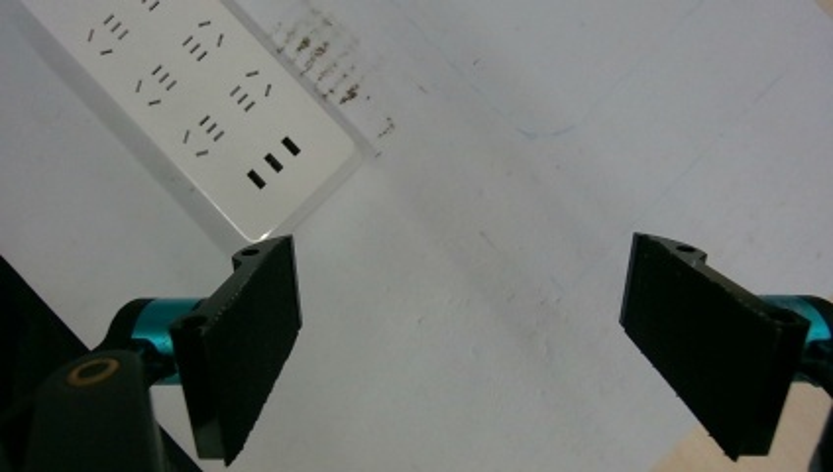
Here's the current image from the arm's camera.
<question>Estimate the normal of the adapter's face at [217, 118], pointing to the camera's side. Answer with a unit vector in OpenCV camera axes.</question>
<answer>[-0.02, -0.03, -1.00]</answer>
